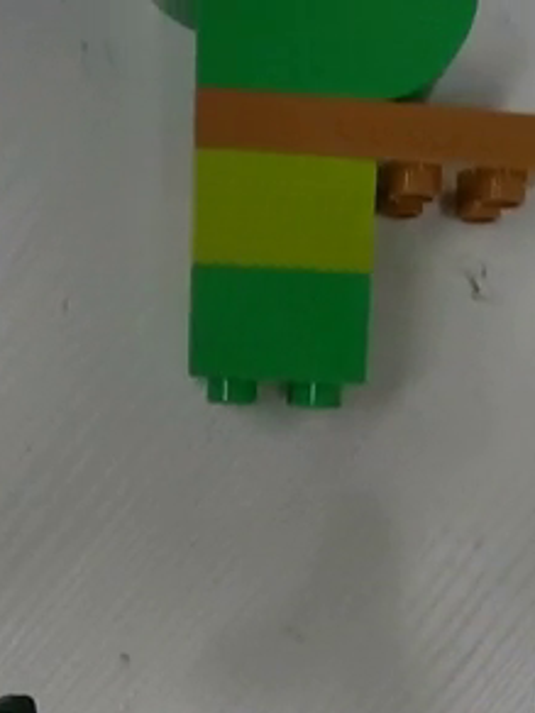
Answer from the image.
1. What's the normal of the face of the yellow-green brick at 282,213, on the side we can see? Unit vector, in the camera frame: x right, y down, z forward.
x=0.06, y=-0.04, z=-1.00
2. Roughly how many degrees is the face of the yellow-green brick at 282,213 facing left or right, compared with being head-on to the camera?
right by 4 deg
